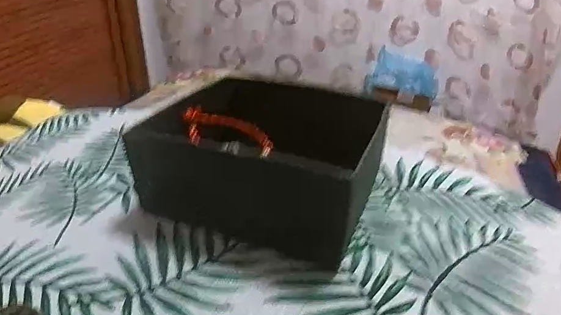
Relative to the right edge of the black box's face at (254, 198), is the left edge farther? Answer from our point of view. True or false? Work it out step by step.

Normal (right, down, forward): (-0.38, 0.43, -0.82)
Result: true

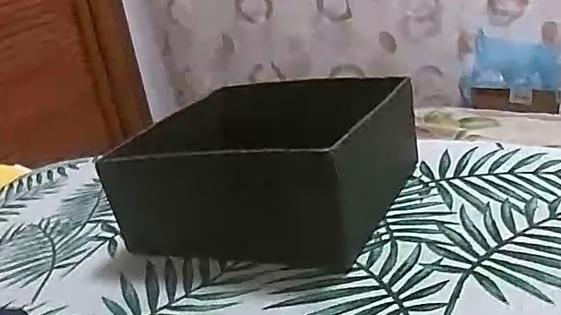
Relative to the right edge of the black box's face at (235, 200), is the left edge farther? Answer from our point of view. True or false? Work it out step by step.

Normal (right, down, forward): (-0.42, 0.39, -0.82)
Result: true

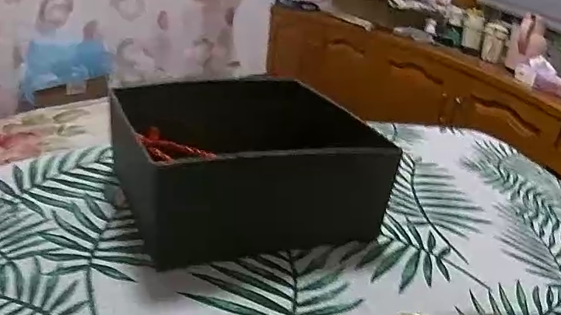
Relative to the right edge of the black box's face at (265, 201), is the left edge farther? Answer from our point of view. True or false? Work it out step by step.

Normal (right, down, forward): (0.41, 0.43, -0.80)
Result: false

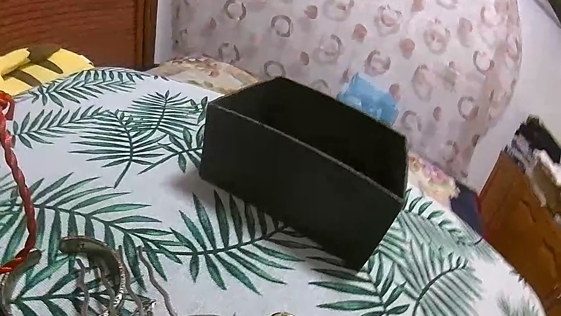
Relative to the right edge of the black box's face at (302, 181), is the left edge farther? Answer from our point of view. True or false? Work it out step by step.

Normal (right, down, forward): (-0.37, 0.36, -0.85)
Result: true

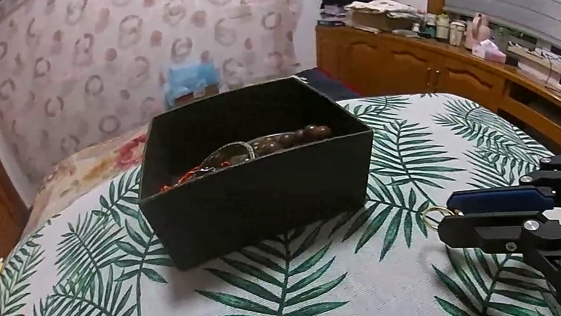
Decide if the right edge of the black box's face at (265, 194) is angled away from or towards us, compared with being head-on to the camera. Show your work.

Normal (right, down, forward): (0.33, 0.49, -0.81)
Result: away from us

